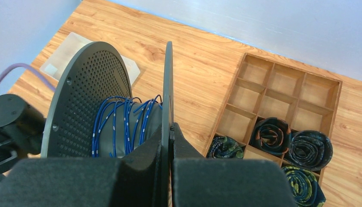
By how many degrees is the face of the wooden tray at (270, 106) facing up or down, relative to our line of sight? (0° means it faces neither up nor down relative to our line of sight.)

Up by 20 degrees

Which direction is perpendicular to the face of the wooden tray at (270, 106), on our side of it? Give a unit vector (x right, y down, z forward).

[-0.11, -0.34, -0.93]

